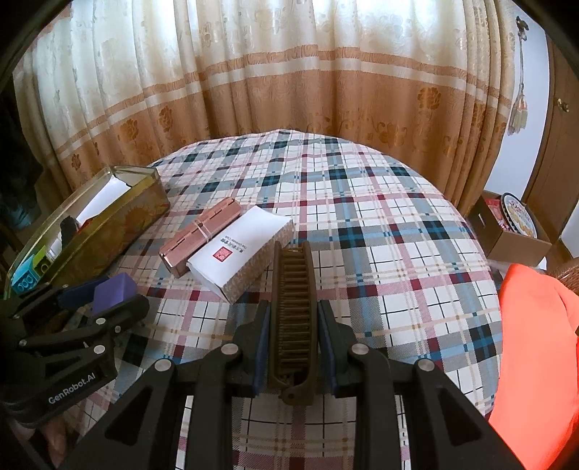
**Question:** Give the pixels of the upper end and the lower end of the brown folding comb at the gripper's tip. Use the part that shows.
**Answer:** (293, 241) and (295, 405)

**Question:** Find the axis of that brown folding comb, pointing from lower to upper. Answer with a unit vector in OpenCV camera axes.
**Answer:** (0.00, -0.70, 0.71)

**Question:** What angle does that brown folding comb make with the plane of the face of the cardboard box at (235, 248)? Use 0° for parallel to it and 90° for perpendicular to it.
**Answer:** 2°.

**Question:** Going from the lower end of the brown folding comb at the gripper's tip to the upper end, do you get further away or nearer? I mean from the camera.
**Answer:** Further away.

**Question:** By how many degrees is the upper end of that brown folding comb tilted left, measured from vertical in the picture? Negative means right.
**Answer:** 1

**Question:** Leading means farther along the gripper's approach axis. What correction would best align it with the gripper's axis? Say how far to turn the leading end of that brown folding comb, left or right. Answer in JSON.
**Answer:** {"turn": "right", "degrees": 1}

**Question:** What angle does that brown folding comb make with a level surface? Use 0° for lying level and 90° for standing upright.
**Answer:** 1°.

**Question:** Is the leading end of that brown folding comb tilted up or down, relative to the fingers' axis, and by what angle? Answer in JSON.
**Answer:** {"direction": "up", "degrees": 33}

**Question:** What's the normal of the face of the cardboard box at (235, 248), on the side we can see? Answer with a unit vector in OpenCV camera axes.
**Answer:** (-0.06, -0.69, -0.72)

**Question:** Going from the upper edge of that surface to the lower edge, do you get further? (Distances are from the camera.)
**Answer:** No.

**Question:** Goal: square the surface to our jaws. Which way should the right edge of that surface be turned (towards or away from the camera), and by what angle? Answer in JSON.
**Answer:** {"turn": "away", "degrees": 3}

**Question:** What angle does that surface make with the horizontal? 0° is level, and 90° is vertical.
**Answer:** 5°.

